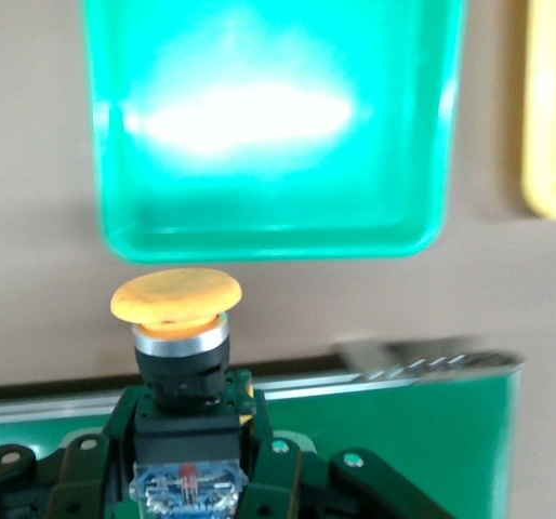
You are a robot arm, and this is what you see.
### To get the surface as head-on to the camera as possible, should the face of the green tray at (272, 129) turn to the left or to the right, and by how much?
turn it left by 8°

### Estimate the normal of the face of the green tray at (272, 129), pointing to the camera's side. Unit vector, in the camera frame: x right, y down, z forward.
x=0.15, y=0.21, z=-0.97

